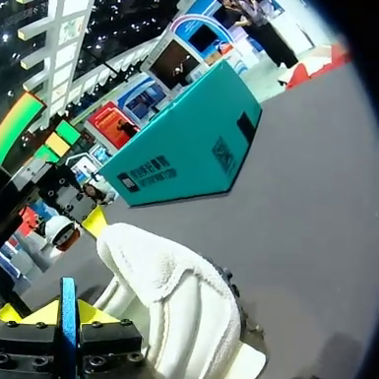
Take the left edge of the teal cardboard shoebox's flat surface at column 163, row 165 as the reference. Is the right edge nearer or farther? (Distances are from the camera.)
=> nearer
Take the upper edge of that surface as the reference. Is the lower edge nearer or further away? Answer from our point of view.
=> further away
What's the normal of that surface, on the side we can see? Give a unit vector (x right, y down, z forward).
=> [-0.51, 0.65, -0.57]
